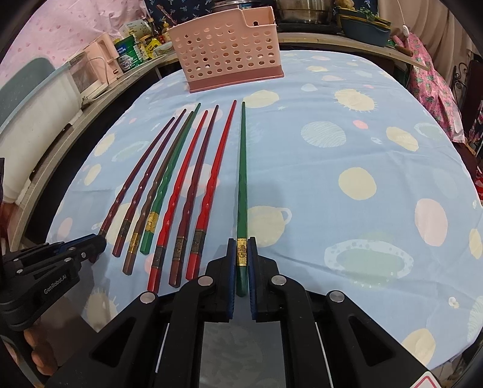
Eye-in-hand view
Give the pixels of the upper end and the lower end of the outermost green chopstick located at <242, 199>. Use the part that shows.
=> <243, 101> and <241, 296>
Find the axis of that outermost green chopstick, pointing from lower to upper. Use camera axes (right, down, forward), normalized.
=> (0.01, -0.80, 0.60)
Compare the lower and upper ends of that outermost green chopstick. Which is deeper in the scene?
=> The upper end.
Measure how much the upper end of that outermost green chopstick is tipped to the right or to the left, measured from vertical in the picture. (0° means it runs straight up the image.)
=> To the right by 1 degree.
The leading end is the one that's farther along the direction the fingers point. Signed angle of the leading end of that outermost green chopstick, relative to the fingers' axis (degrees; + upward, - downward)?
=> 39
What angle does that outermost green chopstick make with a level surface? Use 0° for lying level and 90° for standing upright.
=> 2 degrees.
